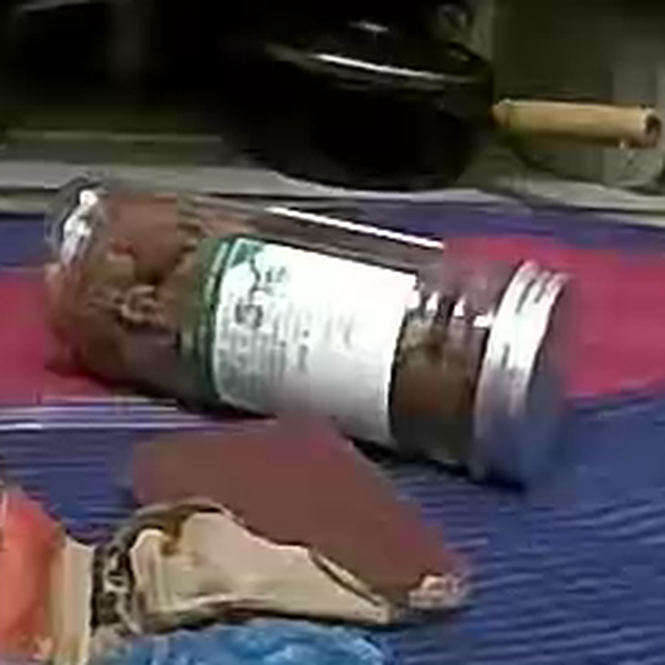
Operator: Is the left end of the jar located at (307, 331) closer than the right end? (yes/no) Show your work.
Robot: Ends: left (40, 274); right (571, 393)
Axis, right to left (right, down, forward): (-0.92, -0.20, 0.33)
Result: no
